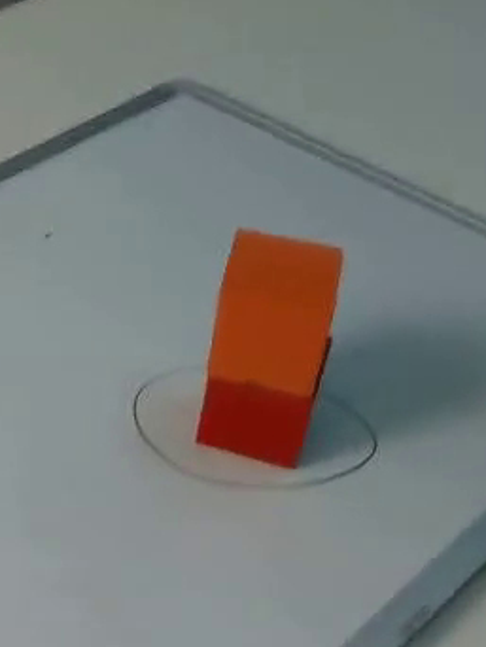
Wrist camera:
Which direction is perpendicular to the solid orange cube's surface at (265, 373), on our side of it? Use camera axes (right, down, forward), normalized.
x=-0.22, y=0.58, z=-0.79
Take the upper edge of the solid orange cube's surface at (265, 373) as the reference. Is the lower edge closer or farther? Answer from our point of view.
farther
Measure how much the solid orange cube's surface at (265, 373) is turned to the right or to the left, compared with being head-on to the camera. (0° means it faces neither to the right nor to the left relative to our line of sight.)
to the left by 15 deg
